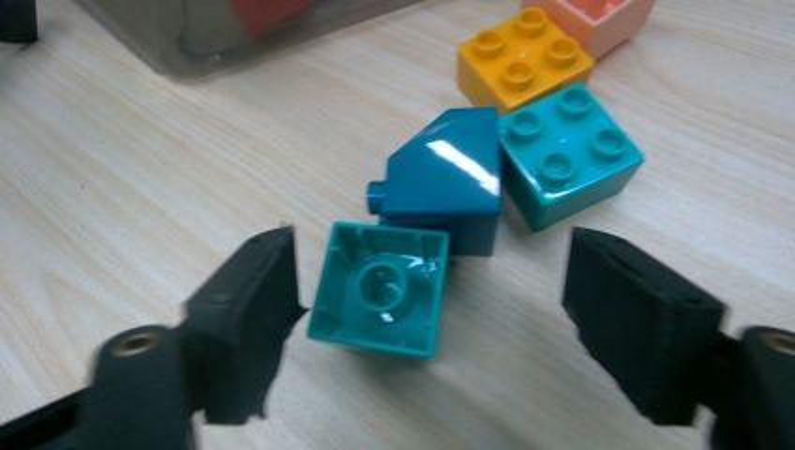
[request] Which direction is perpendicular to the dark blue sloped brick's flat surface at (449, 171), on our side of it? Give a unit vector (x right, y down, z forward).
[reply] [-0.16, -0.38, -0.91]
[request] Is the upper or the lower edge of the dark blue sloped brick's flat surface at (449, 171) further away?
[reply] upper
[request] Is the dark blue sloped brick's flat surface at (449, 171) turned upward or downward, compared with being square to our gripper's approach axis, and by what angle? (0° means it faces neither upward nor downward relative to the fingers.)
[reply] up by 41 degrees
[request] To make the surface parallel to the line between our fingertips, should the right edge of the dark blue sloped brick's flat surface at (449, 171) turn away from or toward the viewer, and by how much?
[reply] turn it away from the viewer by 10 degrees
